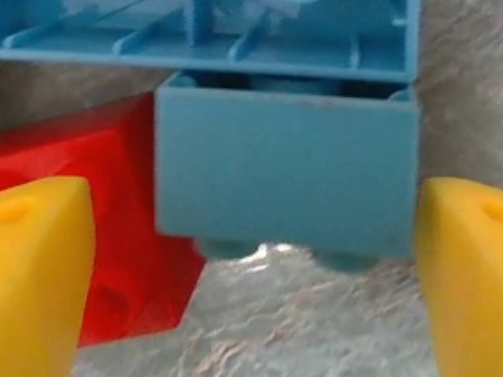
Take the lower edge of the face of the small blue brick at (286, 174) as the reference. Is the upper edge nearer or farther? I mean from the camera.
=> nearer
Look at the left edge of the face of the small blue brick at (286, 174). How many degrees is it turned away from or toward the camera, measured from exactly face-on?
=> 8 deg away
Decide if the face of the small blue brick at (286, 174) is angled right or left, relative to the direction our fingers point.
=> left
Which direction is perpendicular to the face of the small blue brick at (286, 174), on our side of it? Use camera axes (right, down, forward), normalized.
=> [-0.17, 0.39, -0.91]
